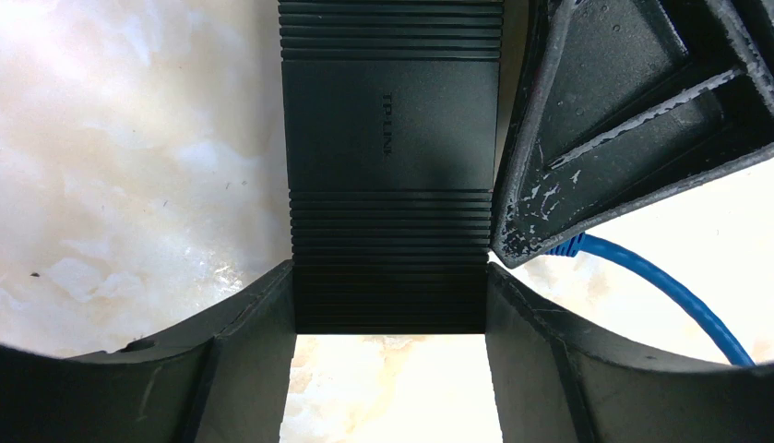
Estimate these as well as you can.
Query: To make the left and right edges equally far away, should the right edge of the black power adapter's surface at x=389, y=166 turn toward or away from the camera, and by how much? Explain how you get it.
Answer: Normal (right, down, forward): [0.02, 0.20, -0.98]
Result: turn it toward the camera by 2 degrees
